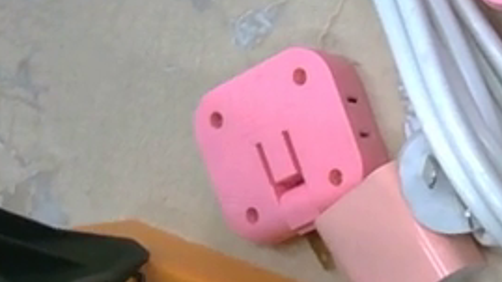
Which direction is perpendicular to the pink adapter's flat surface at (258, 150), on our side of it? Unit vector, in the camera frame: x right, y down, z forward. (-0.67, 0.00, -0.75)
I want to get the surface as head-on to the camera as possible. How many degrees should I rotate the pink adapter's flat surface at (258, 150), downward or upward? Turn it 1 deg up
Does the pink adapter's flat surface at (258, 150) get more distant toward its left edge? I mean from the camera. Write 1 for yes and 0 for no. 1
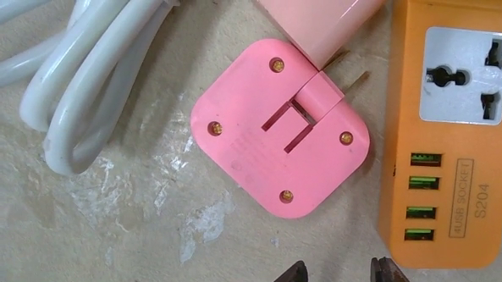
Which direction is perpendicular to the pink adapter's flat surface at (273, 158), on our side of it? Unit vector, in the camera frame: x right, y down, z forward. (-0.20, 0.07, -0.98)
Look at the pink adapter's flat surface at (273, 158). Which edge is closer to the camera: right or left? Right
